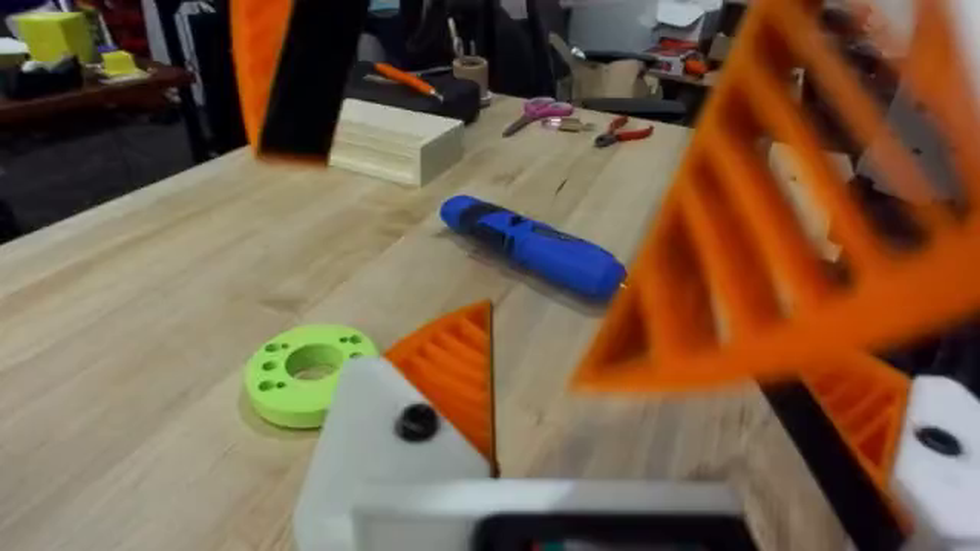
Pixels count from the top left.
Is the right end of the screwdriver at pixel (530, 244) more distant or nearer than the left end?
Nearer.

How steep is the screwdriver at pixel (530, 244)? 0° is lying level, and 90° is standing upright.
1 degree.

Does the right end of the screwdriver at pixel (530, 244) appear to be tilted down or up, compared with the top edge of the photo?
Down.

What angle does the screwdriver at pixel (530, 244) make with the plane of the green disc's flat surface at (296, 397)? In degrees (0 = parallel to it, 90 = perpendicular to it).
2 degrees.

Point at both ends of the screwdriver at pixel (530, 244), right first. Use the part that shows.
(619, 287) and (444, 202)

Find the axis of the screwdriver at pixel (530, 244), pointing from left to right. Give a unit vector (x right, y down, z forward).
(0.70, 0.40, -0.59)

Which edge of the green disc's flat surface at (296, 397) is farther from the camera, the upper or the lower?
Upper.

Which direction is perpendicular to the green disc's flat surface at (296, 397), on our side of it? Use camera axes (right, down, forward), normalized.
(0.06, -0.83, -0.55)

